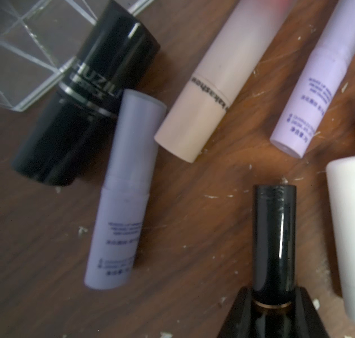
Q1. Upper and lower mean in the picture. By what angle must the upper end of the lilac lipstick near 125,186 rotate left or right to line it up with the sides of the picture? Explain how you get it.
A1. Ends: upper 146,94; lower 103,289
Result: turn it left by 12°

